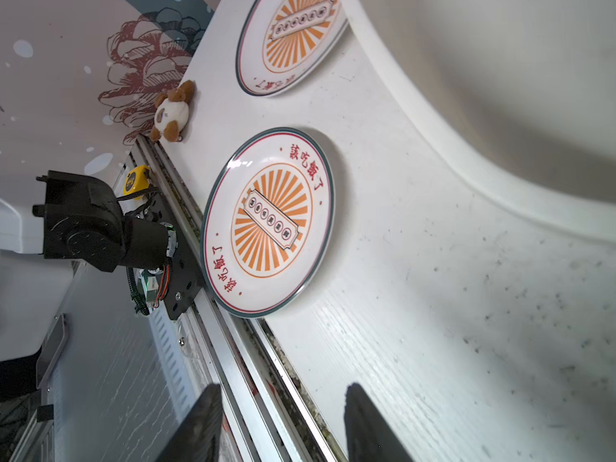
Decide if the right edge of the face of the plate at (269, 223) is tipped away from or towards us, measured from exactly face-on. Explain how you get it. Normal (right, down, forward): (-0.55, -0.22, -0.81)
Result: towards us
